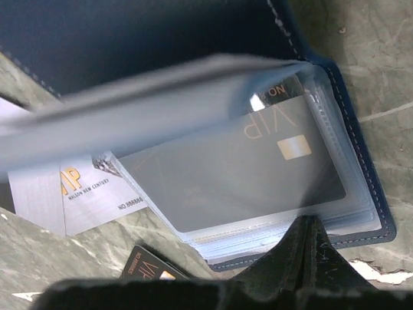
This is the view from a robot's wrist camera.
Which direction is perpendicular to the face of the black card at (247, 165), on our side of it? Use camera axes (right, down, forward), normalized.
(-0.38, 0.45, -0.81)
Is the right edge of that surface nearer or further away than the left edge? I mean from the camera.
nearer
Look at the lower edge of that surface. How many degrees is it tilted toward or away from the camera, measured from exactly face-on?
away from the camera by 30 deg
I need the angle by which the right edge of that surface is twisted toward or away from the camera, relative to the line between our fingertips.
toward the camera by 5 deg
